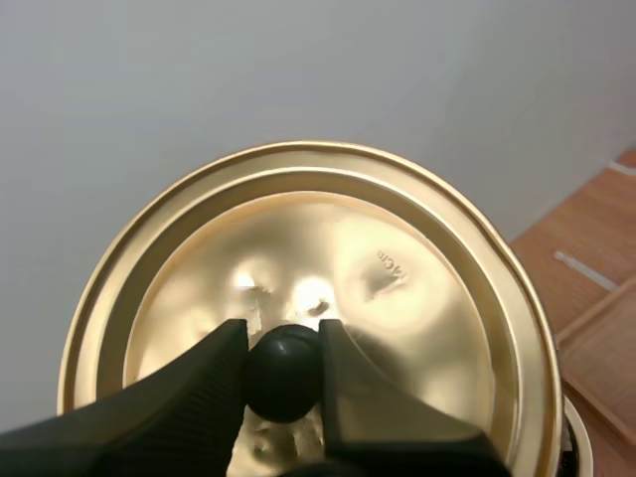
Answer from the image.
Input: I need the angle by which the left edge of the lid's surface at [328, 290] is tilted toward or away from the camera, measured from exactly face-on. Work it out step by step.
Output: Normal (right, down, forward): [-0.10, -0.22, -0.97]
Result: 4 degrees away
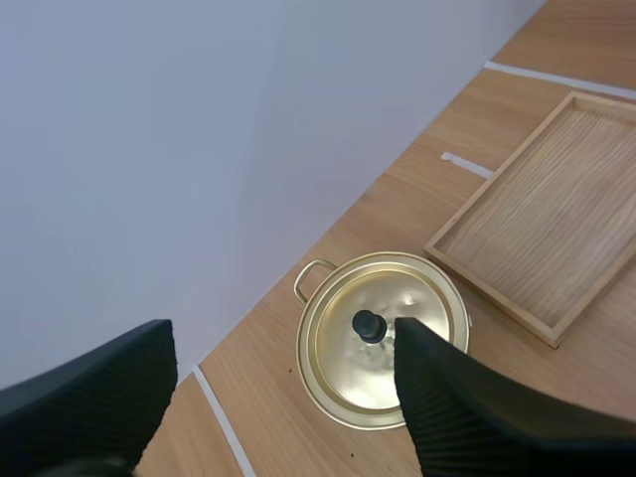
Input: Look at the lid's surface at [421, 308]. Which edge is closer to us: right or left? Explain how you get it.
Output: Normal (right, down, forward): [-0.47, -0.49, -0.73]
Result: right
